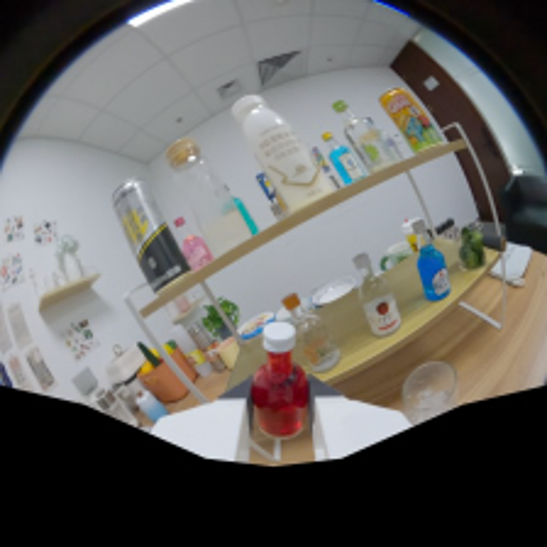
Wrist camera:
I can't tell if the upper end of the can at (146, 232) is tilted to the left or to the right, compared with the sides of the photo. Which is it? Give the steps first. Ends: upper (125, 182); lower (173, 280)
Result: left
